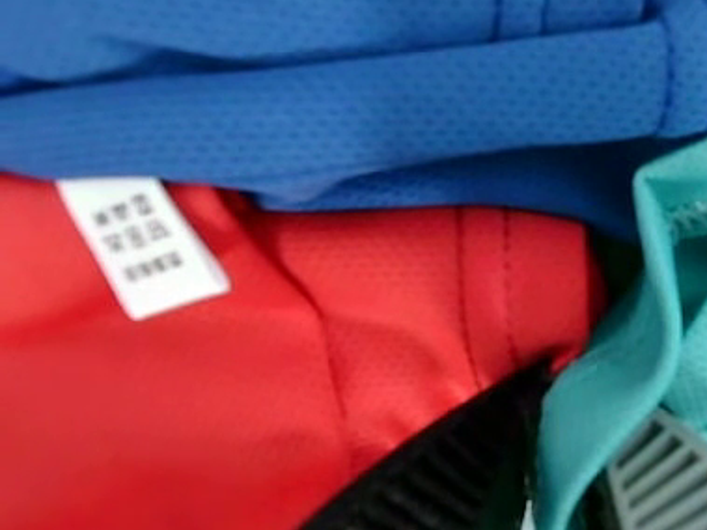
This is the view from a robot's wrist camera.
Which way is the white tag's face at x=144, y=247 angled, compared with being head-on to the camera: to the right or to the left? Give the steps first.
Normal (right, down, forward): (-0.33, 0.26, -0.91)
Result: to the left
